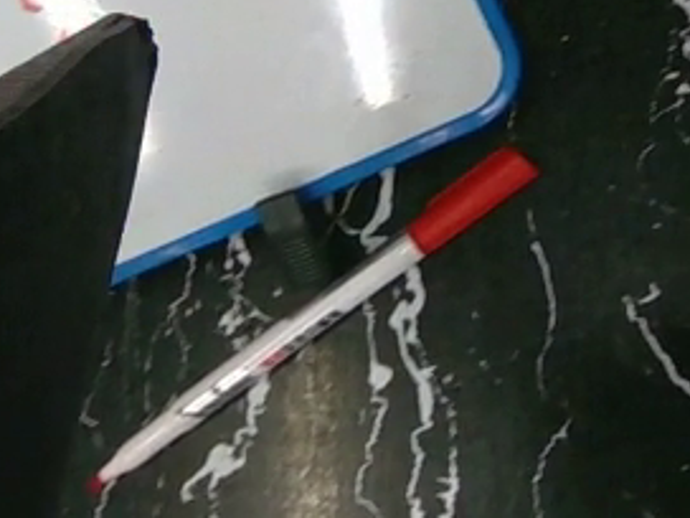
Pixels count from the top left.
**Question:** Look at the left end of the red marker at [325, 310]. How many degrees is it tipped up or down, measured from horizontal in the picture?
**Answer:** 37° down

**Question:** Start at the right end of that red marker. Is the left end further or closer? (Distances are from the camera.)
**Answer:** further

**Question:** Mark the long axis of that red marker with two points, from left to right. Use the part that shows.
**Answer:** [89, 485] and [528, 159]

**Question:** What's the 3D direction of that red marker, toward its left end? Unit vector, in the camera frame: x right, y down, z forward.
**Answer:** (-0.78, 0.55, 0.29)

